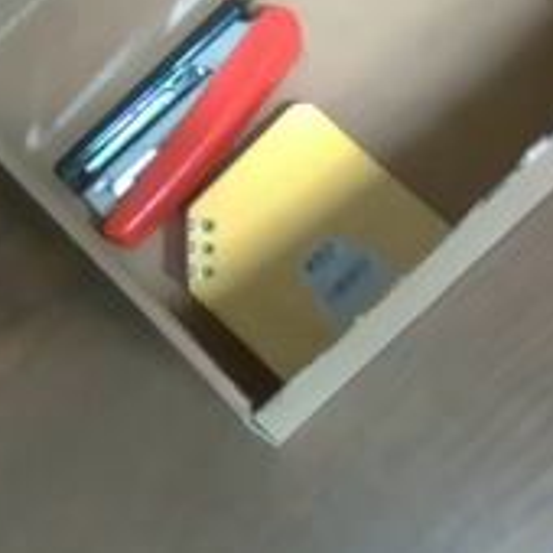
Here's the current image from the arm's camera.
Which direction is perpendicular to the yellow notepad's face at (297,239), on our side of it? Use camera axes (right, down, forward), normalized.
(-0.06, -0.25, -0.97)

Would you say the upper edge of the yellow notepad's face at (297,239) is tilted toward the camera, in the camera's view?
no

